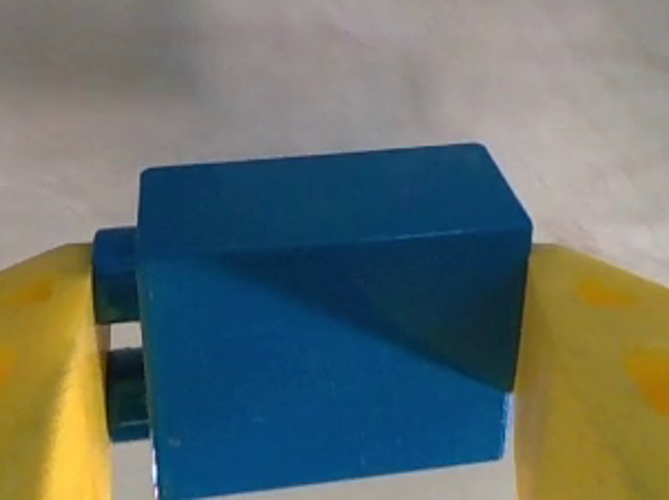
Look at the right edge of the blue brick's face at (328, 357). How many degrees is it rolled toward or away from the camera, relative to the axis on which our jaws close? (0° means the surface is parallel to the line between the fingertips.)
Away by 8 deg.
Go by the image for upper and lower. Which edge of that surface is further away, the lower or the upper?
Lower.
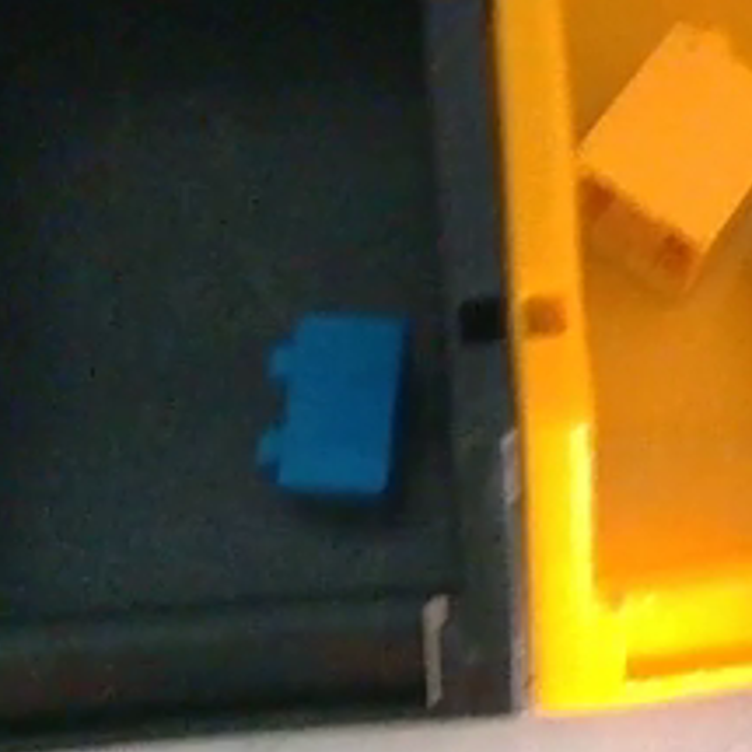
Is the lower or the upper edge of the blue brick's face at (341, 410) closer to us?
Lower.
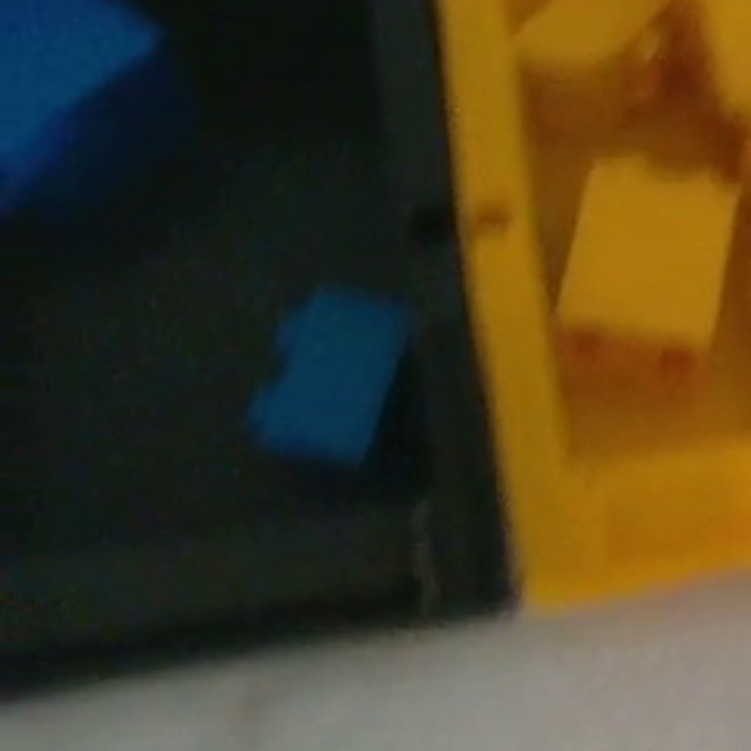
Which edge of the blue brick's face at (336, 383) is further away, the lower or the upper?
Upper.
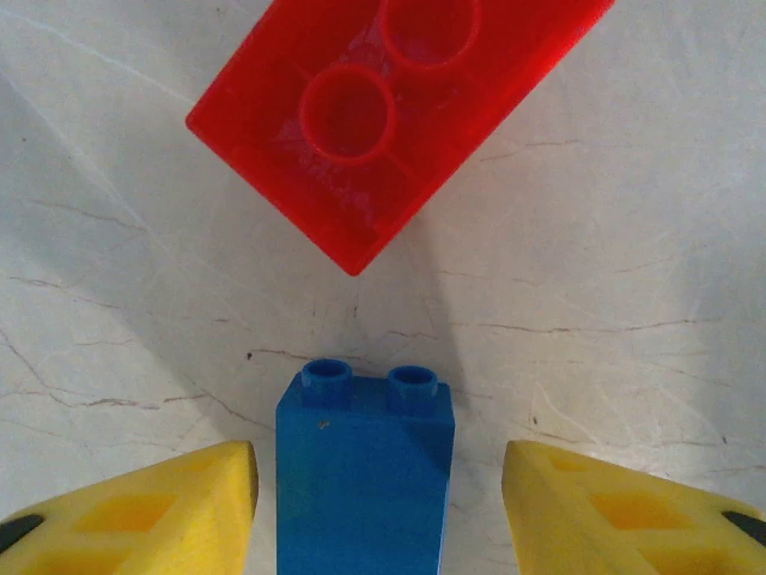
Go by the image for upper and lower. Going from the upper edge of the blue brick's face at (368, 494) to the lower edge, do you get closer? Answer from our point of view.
No.
